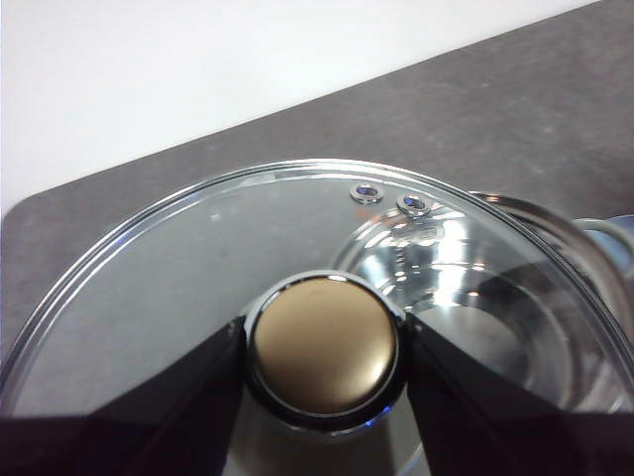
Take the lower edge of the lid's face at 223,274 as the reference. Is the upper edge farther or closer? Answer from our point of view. Farther
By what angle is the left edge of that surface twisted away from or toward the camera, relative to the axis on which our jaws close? 0 degrees
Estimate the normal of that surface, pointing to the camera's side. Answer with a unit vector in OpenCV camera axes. x=-0.02, y=-0.49, z=-0.87
